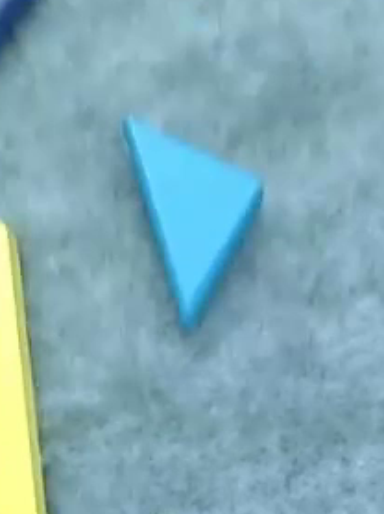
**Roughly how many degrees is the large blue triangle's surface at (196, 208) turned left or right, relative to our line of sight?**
5 deg left

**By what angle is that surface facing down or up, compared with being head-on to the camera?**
25 deg up

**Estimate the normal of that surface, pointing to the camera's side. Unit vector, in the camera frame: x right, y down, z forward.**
x=-0.08, y=-0.38, z=-0.92

